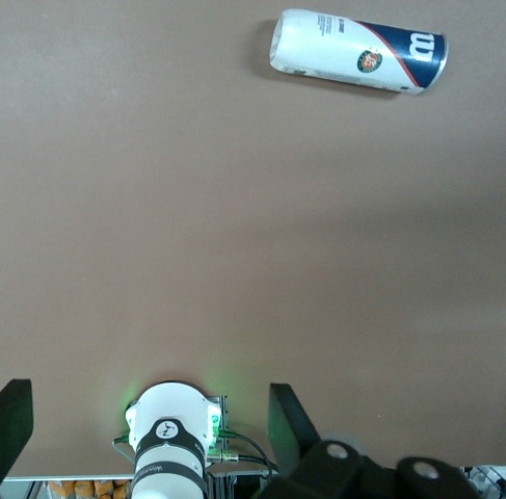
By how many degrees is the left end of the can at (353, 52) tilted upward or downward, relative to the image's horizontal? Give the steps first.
Ends: left (273, 36); right (442, 70)
Result: Up by 11°
